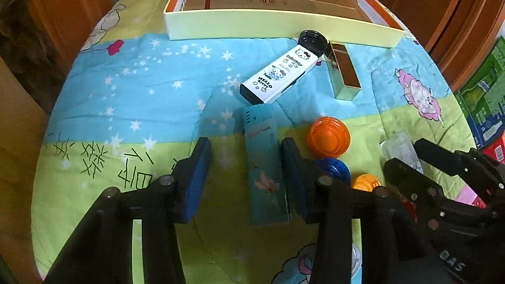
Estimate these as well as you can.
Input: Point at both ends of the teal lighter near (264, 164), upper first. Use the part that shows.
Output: (260, 104) and (268, 224)
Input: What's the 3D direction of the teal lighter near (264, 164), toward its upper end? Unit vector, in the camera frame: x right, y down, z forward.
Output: x=-0.05, y=-0.92, z=0.38
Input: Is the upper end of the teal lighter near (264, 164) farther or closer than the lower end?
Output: farther
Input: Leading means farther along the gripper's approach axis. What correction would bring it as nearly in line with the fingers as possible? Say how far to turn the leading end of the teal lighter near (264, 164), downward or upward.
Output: turn it down by 37 degrees
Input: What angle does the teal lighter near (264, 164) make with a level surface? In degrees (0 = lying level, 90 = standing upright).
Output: 0 degrees
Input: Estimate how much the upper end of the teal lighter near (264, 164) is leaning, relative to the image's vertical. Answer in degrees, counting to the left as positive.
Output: 4
